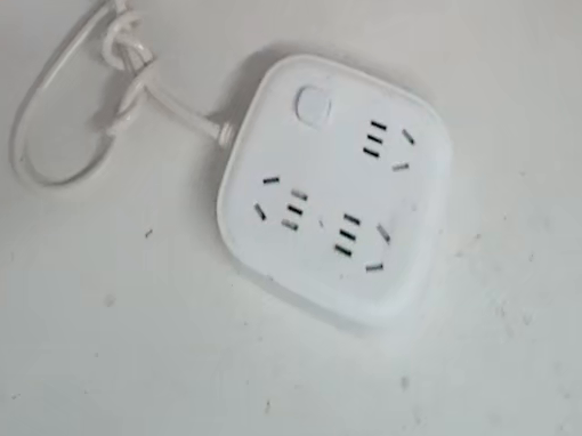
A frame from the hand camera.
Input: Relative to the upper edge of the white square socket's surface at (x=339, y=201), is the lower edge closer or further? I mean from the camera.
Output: closer
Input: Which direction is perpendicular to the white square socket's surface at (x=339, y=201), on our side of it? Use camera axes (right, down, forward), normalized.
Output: x=-0.04, y=-0.29, z=-0.96
